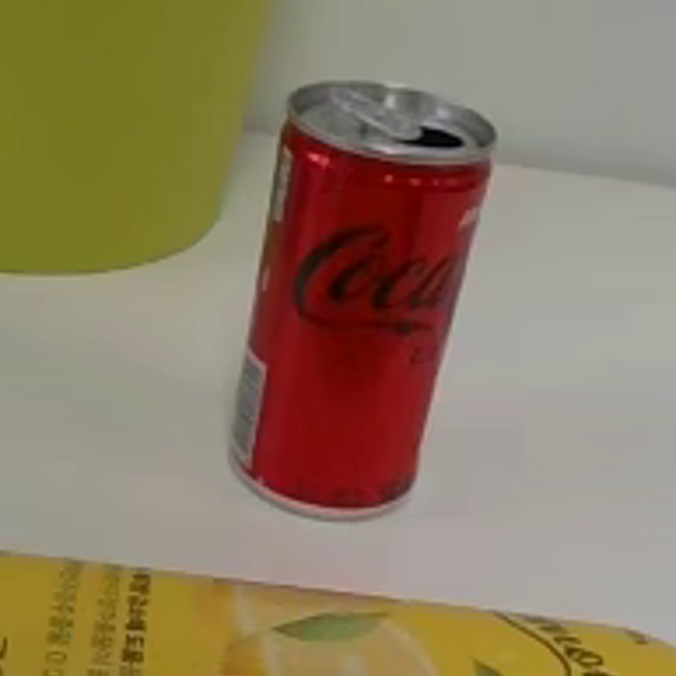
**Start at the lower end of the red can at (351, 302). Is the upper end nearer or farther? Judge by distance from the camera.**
nearer

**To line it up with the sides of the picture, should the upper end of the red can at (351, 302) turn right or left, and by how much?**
turn it 11° left

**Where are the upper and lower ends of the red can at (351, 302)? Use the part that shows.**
(393, 87) and (309, 512)

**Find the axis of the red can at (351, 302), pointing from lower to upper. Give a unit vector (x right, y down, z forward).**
(0.17, -0.87, -0.47)

